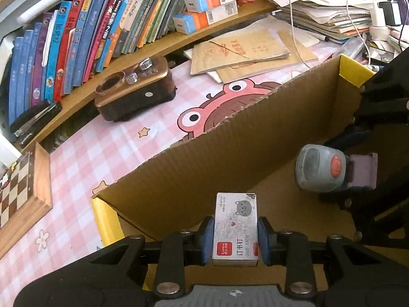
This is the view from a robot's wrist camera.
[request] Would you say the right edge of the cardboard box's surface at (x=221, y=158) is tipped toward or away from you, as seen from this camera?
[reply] away
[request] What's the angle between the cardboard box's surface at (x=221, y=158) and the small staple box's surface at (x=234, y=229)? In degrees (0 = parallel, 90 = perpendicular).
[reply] 89°
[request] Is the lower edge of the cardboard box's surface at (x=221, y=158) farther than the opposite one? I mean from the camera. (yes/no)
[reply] yes
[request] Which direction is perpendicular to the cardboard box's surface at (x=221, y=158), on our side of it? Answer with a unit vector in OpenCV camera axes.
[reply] (0.47, 0.60, -0.65)
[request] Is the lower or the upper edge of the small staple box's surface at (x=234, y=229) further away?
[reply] upper
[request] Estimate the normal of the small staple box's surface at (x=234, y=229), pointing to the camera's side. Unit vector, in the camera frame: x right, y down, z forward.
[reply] (-0.10, -0.70, -0.70)
